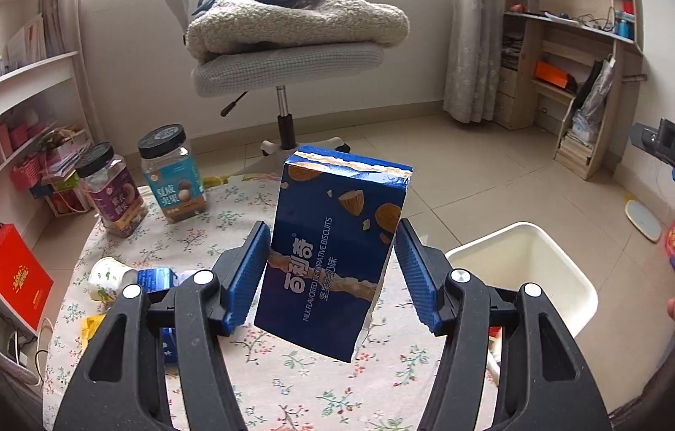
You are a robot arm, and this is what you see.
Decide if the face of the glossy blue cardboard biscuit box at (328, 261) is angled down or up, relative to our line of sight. down
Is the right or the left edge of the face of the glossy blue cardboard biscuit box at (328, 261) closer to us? right
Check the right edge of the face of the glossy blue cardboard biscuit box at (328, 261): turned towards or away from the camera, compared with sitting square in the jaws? towards
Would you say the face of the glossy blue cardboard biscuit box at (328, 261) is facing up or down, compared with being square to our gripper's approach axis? up
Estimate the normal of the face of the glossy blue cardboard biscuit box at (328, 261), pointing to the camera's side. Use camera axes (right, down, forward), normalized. [-0.21, 0.13, -0.97]
